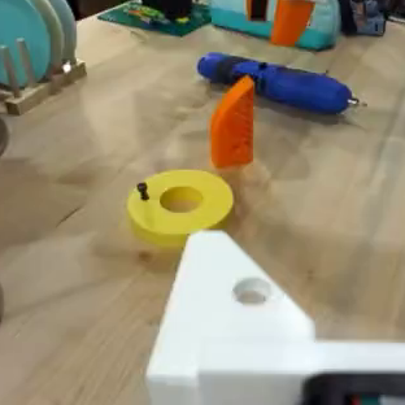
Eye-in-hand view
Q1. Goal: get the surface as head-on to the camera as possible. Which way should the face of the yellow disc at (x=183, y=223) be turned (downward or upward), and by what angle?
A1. Turn it 48 degrees down

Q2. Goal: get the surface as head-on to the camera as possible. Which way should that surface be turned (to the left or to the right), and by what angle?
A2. Turn it 6 degrees right

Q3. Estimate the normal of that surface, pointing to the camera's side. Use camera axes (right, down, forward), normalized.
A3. x=-0.04, y=-0.77, z=-0.63

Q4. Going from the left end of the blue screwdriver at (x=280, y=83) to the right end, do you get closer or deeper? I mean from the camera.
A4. Closer

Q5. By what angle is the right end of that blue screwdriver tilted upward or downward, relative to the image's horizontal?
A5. 16 degrees down

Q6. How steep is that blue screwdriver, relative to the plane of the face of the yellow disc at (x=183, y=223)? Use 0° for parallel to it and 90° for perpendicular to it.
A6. 1 degree

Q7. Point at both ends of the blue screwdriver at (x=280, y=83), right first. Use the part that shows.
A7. (x=358, y=105) and (x=199, y=60)

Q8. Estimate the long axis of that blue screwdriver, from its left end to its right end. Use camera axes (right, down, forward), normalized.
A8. x=0.81, y=0.33, z=-0.48

